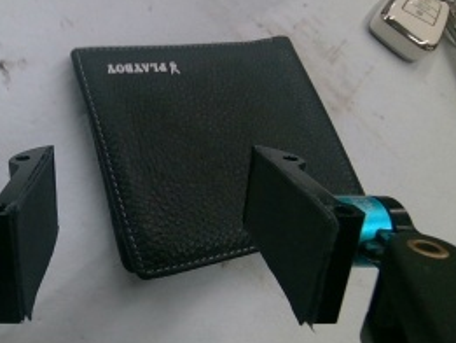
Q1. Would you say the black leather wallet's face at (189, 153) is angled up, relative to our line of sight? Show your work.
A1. Normal (right, down, forward): x=0.48, y=-0.34, z=-0.81
Result: yes

